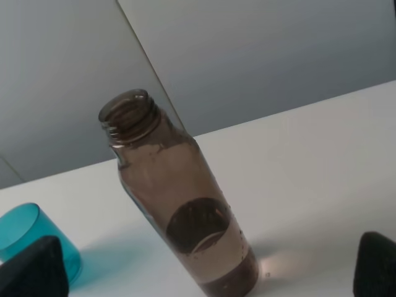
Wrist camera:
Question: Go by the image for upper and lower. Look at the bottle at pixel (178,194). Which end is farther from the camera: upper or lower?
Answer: Lower.

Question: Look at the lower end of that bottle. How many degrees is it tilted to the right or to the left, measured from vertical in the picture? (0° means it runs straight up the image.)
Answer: 32° right.

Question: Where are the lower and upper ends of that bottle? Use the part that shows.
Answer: (242,296) and (116,97)

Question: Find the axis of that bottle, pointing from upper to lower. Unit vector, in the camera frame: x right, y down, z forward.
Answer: (0.43, 0.77, 0.47)

